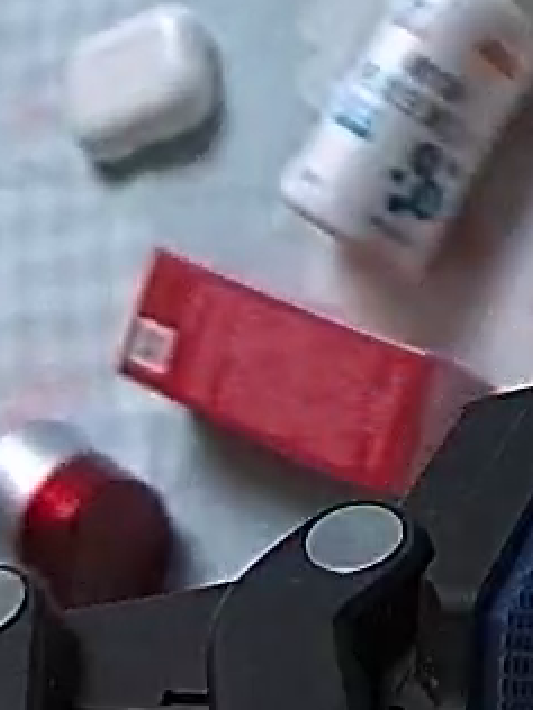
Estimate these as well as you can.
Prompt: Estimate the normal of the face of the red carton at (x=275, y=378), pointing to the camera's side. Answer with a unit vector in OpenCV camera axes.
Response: [-0.53, -0.16, -0.84]

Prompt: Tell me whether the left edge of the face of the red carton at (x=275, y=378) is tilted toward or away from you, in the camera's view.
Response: Away.

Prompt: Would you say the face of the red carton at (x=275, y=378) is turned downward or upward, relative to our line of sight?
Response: Up.

